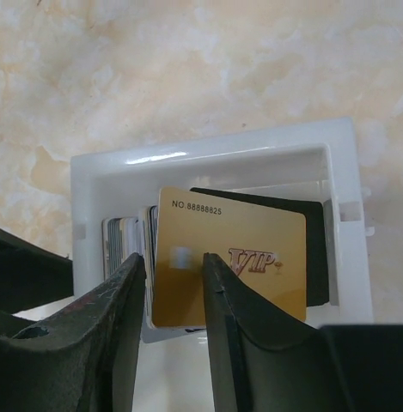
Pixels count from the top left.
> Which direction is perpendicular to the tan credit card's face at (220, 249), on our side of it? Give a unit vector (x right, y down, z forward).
[0.47, -0.15, -0.87]
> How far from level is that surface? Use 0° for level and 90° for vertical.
44°
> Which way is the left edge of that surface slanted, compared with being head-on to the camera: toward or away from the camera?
Toward the camera
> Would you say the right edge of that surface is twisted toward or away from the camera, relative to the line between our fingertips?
Away from the camera
